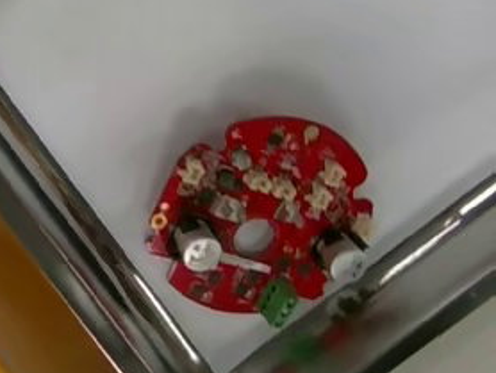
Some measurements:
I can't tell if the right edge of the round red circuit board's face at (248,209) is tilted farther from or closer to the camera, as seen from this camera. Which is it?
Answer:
Farther
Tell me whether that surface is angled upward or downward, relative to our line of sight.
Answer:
Down
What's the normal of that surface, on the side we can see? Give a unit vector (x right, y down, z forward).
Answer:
[0.33, 0.44, -0.83]
